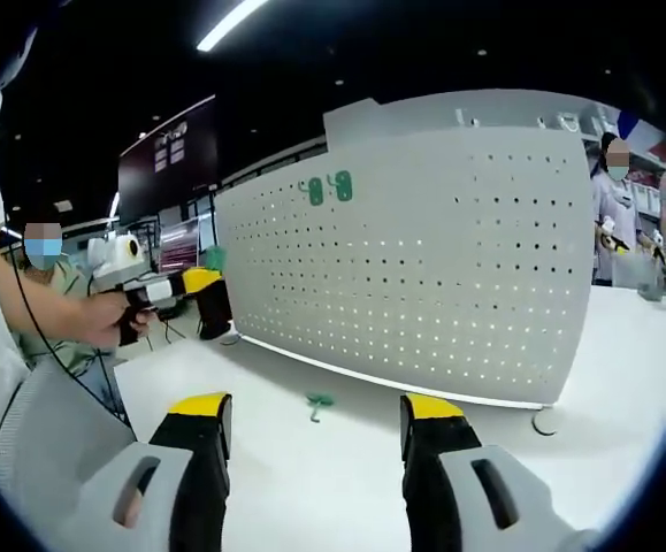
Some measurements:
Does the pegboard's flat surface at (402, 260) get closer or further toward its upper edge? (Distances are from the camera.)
closer
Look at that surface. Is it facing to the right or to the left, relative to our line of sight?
to the left
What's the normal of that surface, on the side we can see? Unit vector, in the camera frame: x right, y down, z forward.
(-0.55, 0.22, -0.80)
